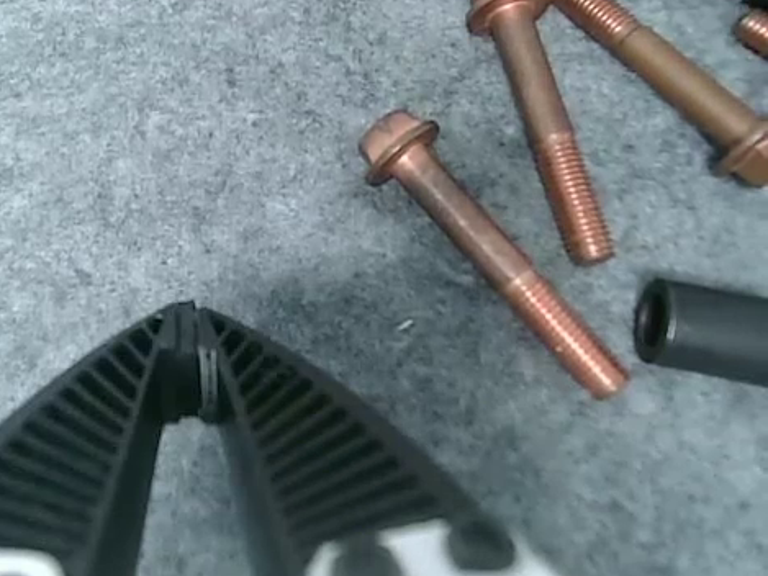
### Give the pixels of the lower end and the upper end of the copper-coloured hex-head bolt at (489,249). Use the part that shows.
(619,391) and (374,124)

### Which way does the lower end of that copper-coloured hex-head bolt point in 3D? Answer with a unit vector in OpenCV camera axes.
x=0.63, y=0.77, z=-0.09

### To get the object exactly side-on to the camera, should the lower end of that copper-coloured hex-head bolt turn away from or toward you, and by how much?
Turn it away from me by 3 degrees

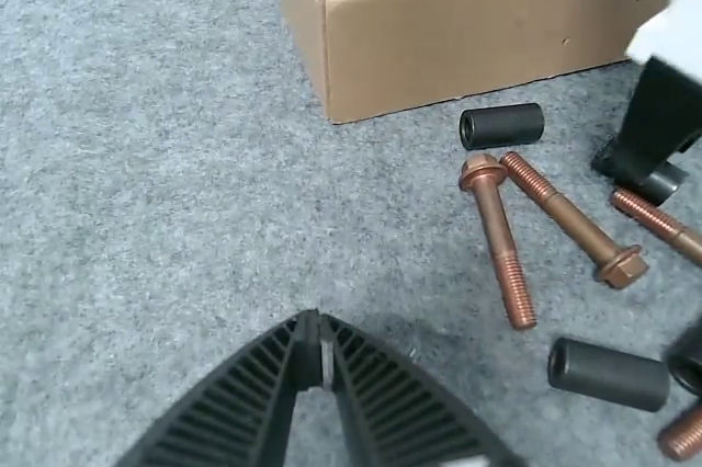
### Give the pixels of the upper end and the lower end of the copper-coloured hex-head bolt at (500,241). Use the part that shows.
(477,154) and (524,329)

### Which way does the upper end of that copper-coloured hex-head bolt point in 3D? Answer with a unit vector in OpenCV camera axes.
x=-0.12, y=-0.89, z=0.43

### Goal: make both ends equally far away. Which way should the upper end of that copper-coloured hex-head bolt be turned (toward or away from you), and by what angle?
Turn it toward me by 22 degrees

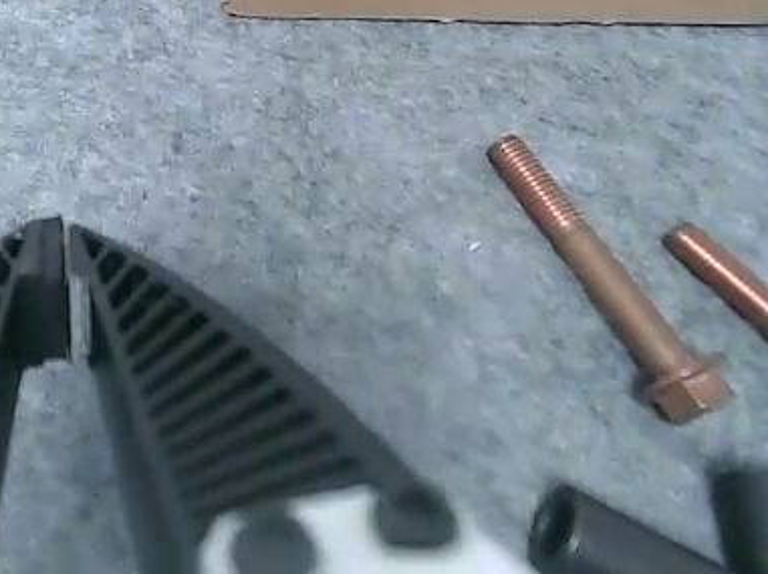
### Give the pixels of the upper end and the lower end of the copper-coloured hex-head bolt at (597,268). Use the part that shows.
(498,141) and (707,413)

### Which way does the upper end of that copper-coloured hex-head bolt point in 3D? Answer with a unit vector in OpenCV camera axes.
x=-0.47, y=-0.83, z=0.31

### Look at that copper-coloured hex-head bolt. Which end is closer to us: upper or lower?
Lower

